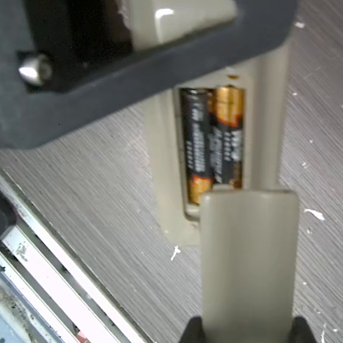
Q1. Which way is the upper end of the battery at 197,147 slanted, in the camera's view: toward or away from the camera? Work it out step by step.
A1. Ends: upper 198,89; lower 197,205
Axis, lower to upper (right, down, forward): (-0.04, -0.86, -0.51)
Result: toward

